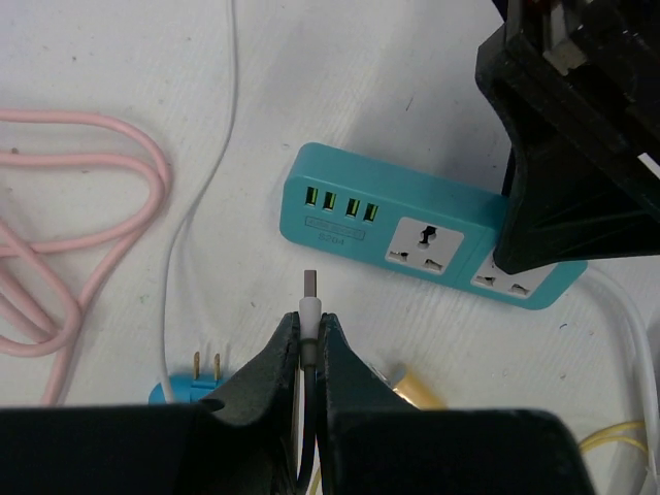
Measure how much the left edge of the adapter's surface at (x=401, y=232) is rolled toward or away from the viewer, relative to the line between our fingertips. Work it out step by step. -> Normal (right, down, forward): x=-0.23, y=0.68, z=-0.70
Line between the fingertips: x=1.00, y=0.00, z=0.00
Result: 13 degrees away from the viewer
